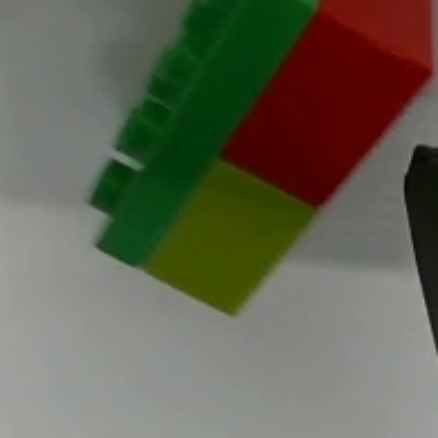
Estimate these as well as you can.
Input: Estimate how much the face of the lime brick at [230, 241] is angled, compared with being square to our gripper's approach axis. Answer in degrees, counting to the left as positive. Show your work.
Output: Normal (right, down, forward): (-0.12, 0.70, -0.71)
Fingers: (-0.02, -0.87, 0.49)
Result: 8
